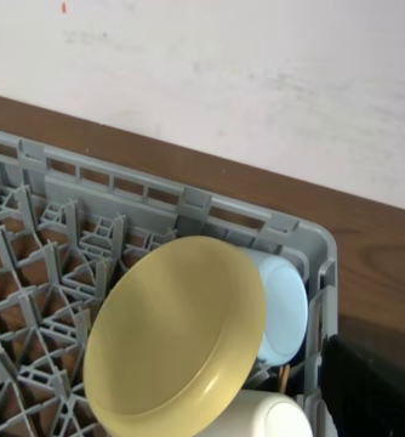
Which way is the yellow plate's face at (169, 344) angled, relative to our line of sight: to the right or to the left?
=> Left.
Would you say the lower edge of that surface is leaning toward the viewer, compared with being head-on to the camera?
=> Yes.
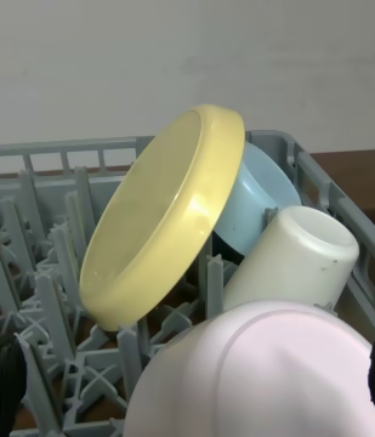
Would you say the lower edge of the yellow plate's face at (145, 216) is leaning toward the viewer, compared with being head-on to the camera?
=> Yes.
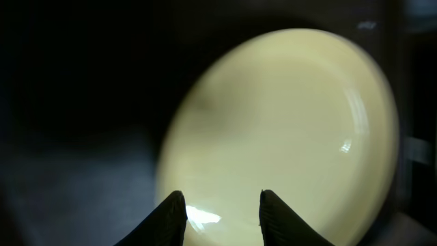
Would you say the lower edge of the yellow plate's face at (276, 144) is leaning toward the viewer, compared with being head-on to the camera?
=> No.
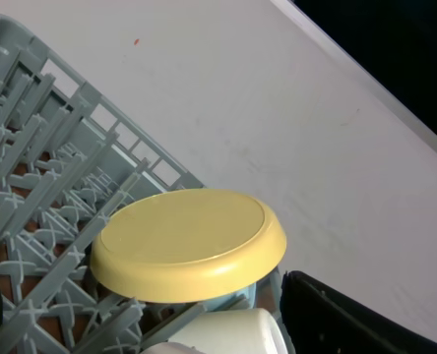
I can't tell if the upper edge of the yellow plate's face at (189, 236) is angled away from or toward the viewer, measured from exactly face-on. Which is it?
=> Away.
